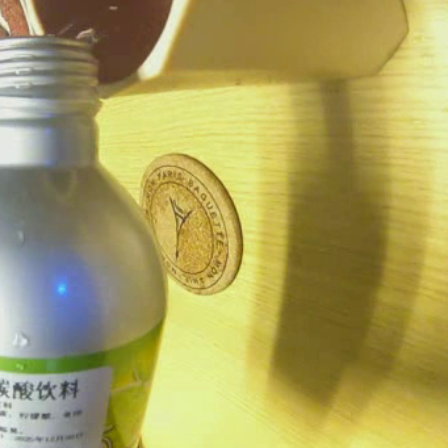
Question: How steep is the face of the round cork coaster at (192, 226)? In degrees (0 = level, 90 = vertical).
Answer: 2 deg

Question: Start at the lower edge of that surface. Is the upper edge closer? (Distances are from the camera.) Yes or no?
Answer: yes

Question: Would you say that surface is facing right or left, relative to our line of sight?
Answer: left

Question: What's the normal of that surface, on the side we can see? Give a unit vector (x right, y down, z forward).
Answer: (-0.72, 0.23, -0.66)

